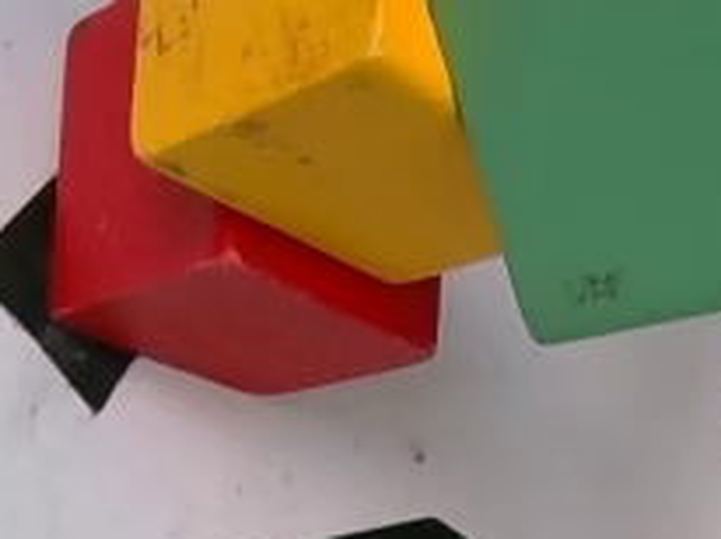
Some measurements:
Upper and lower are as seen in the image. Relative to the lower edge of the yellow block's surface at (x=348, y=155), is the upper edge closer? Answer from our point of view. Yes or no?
yes
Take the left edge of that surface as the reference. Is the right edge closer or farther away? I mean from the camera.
closer
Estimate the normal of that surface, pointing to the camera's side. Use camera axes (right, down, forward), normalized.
x=-0.08, y=0.91, z=-0.40
